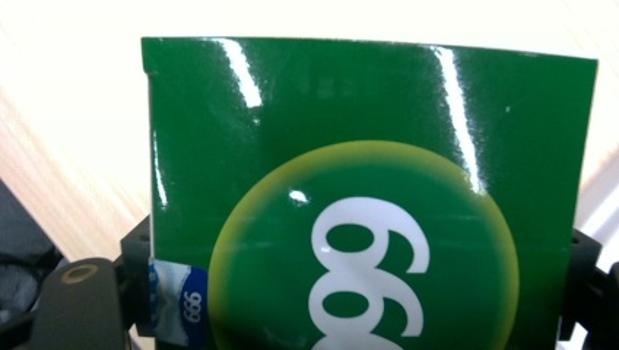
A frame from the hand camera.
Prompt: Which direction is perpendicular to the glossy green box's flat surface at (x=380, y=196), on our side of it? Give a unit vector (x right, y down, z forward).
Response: x=-0.01, y=0.17, z=-0.99

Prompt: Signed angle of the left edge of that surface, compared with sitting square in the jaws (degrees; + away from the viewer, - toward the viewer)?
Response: 1

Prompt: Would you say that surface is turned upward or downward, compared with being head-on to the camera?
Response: Down

